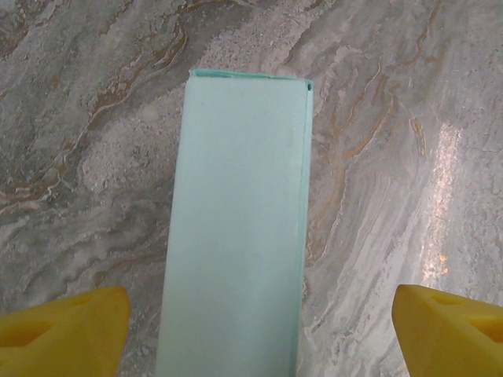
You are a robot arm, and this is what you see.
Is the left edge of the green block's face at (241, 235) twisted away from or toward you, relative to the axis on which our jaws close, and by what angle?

away by 1°

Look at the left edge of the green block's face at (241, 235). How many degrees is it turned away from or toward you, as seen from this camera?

away by 4°

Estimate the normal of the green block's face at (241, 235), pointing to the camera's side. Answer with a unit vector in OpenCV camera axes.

x=-0.04, y=-0.12, z=-0.99

